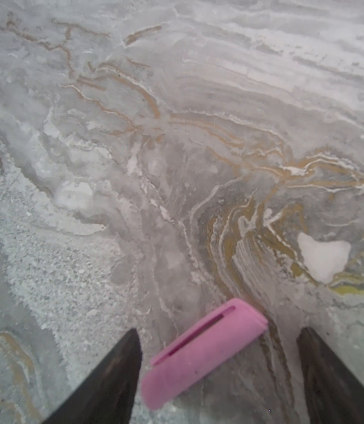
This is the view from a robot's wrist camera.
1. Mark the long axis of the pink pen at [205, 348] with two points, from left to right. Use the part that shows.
[141, 397] and [258, 307]
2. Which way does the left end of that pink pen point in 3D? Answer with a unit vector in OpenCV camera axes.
[-0.78, 0.60, 0.18]
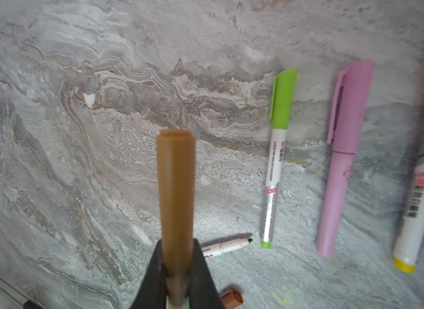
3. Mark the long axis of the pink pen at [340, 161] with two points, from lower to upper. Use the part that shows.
[325, 256] and [356, 60]
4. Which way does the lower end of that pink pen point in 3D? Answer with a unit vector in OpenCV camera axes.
[-0.04, 0.98, 0.19]
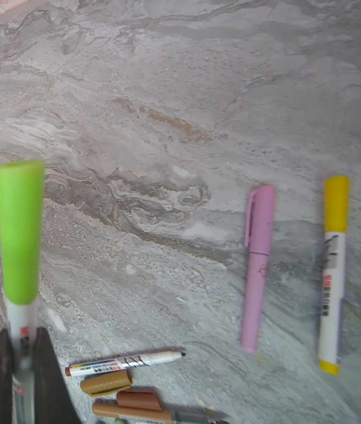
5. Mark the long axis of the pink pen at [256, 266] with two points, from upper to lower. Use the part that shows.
[263, 185] and [249, 352]
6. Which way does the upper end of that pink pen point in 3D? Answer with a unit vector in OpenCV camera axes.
[0.10, -0.98, 0.14]
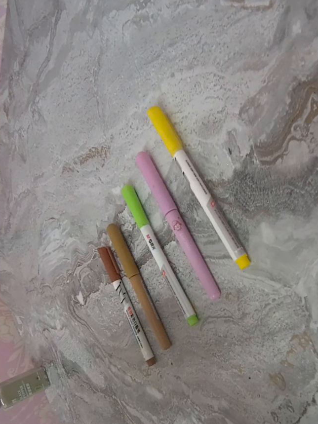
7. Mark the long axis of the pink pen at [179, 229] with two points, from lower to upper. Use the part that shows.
[217, 298] and [139, 153]
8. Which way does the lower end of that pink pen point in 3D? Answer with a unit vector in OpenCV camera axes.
[0.45, 0.82, -0.36]
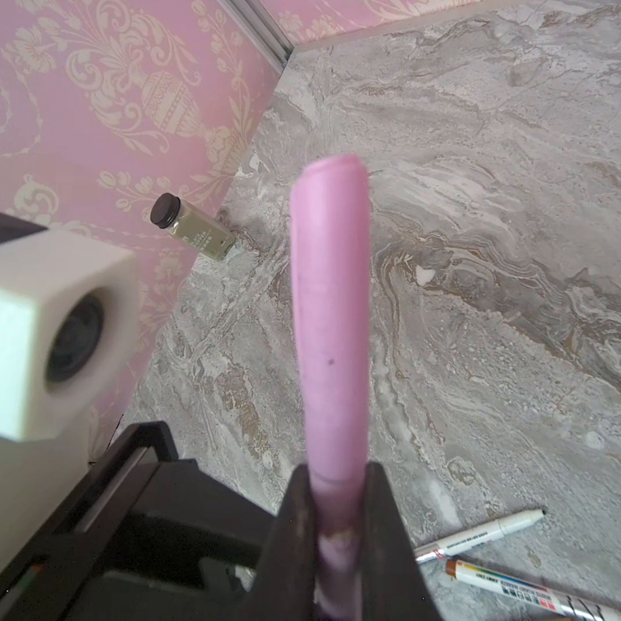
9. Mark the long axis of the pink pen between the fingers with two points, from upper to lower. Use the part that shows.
[327, 156] and [338, 618]
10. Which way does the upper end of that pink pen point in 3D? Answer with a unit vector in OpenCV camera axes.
[-0.04, -0.92, -0.39]
